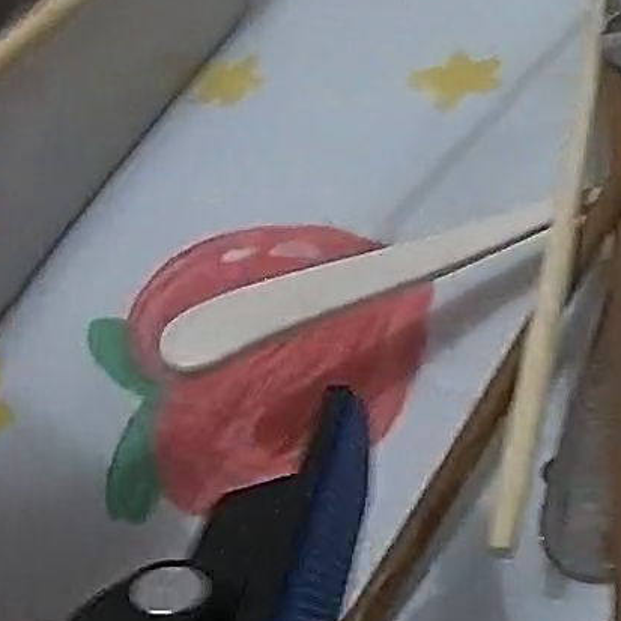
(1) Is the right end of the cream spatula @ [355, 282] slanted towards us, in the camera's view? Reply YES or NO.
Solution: NO
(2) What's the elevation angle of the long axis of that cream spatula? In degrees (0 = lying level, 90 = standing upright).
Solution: 18°
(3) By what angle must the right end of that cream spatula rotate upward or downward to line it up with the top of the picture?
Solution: turn it 18° downward
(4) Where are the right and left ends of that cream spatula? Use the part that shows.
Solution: [554, 215] and [156, 347]
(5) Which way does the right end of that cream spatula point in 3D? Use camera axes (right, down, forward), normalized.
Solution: (0.89, -0.30, 0.35)
